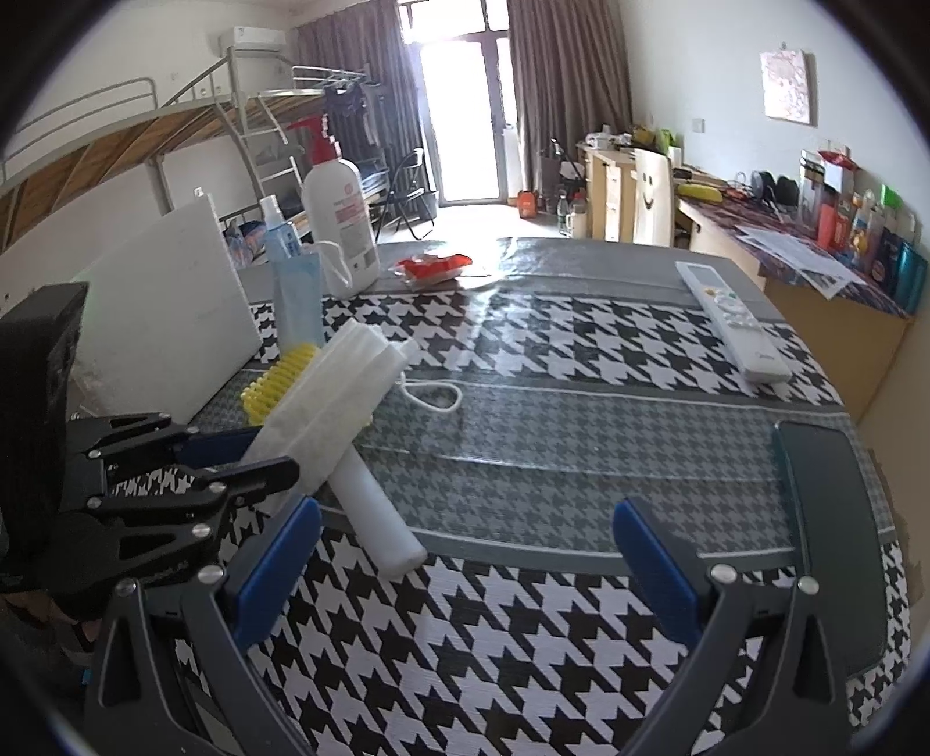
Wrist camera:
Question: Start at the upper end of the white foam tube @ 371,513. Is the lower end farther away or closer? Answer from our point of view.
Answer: Closer

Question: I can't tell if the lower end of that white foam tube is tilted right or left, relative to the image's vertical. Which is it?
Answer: Right

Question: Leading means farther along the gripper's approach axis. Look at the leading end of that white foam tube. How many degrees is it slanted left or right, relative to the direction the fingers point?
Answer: 38° left

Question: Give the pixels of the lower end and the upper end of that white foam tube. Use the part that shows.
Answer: 409,572 and 336,452

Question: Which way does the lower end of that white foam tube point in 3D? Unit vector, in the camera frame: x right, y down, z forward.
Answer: [0.58, 0.47, -0.66]

